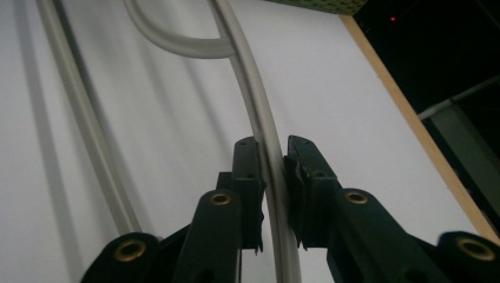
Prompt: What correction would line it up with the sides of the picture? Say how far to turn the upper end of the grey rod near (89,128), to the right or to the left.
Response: Turn it 21 degrees right

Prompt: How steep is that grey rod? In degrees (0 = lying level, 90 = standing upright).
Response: 1 degree

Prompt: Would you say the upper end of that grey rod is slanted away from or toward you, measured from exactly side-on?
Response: Away

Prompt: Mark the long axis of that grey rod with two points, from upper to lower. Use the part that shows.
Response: (41,0) and (130,235)

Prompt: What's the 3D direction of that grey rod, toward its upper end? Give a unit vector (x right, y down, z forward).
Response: (-0.45, -0.87, 0.19)

